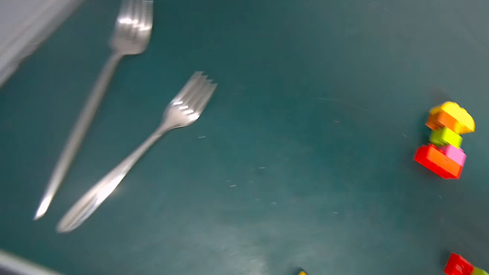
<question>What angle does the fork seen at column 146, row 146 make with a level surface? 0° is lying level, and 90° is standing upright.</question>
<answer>1°.</answer>
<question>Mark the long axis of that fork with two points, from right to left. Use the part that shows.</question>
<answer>column 212, row 81 and column 58, row 232</answer>
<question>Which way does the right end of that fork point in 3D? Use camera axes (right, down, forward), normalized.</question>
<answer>(0.66, -0.75, 0.06)</answer>
